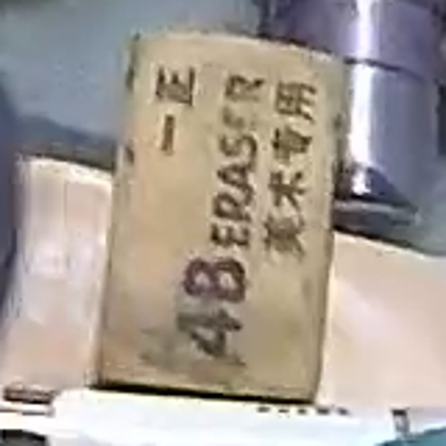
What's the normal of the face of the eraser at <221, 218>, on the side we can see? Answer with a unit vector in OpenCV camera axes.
(0.10, -0.18, -0.98)
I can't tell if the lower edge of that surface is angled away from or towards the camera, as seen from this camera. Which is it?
Towards.
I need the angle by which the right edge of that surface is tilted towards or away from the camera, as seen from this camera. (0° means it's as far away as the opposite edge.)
Away by 6°.
